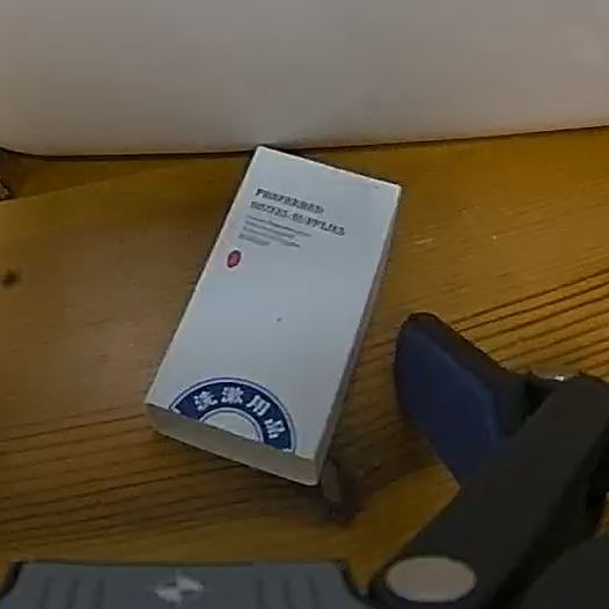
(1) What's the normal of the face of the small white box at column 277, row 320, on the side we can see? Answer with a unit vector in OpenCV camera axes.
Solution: [0.14, -0.43, -0.89]
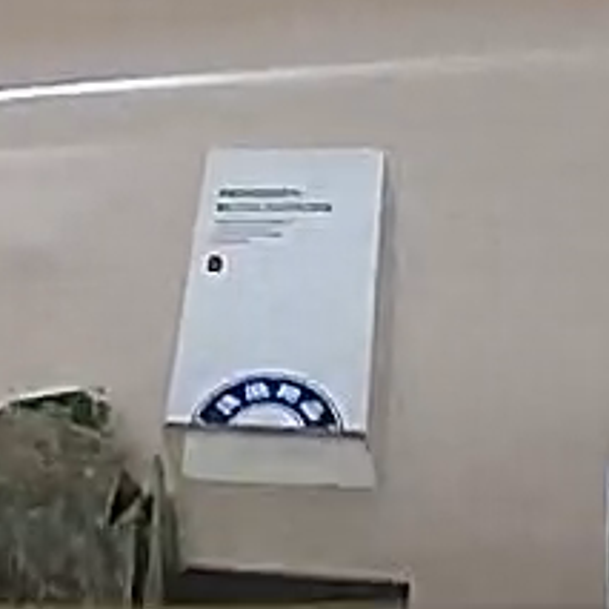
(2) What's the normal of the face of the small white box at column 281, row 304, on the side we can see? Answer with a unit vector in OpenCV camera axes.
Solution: [-0.01, -0.64, -0.77]
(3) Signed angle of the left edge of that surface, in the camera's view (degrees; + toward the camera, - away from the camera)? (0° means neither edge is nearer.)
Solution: -2
